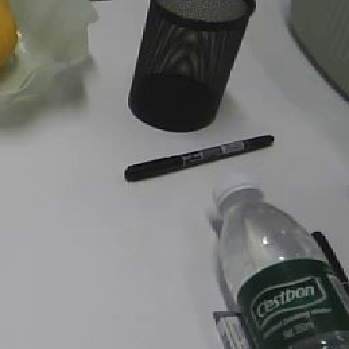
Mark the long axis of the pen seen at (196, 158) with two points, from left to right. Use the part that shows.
(124, 175) and (273, 139)

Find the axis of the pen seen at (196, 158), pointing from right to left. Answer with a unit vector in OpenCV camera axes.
[-0.83, 0.19, -0.52]

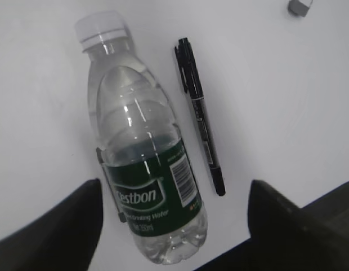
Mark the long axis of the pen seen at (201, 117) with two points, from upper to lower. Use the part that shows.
(180, 39) and (222, 195)

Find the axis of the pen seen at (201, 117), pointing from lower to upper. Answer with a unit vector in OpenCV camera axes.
[-0.27, -0.93, -0.25]

